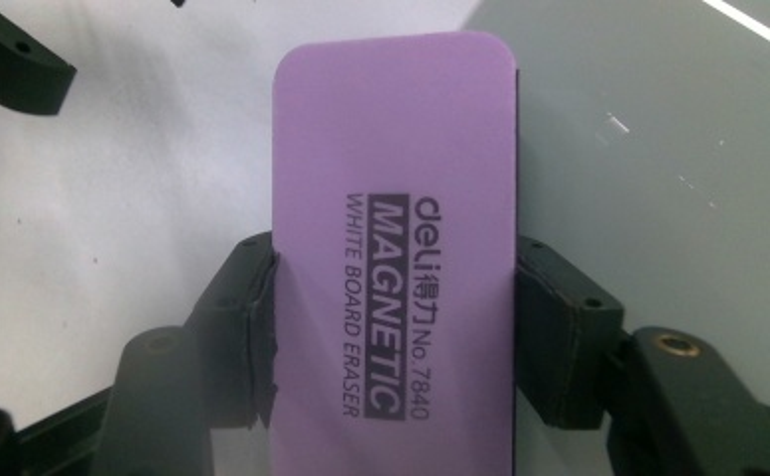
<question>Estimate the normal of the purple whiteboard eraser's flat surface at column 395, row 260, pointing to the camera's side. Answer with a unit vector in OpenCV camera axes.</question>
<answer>(-0.09, -0.02, -1.00)</answer>
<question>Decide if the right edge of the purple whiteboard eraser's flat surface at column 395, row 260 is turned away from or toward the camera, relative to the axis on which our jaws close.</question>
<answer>toward</answer>
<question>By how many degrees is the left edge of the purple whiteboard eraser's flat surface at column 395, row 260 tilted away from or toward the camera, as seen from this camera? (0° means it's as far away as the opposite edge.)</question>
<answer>4° away</answer>
